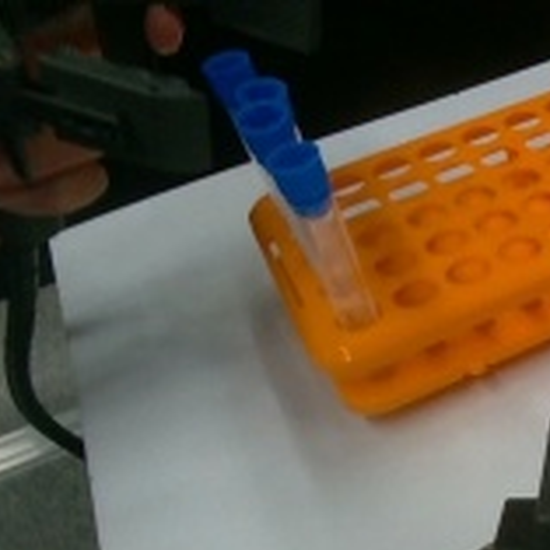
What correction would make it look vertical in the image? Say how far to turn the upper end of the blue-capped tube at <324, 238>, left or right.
Turn it right by 22°
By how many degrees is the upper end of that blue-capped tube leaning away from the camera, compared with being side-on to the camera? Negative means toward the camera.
-39
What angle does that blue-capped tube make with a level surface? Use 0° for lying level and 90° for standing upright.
84°
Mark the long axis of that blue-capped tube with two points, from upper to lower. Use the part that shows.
<286, 145> and <360, 326>
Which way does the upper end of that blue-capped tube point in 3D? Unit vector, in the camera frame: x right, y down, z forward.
[-0.32, -0.71, -0.63]
